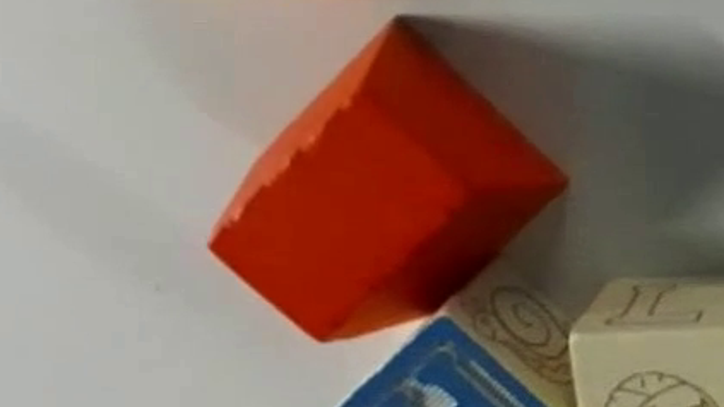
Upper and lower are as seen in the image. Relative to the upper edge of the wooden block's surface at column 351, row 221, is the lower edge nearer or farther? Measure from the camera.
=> farther
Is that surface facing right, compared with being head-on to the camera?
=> nope
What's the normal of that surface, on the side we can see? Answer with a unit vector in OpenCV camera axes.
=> x=-0.39, y=0.29, z=-0.88
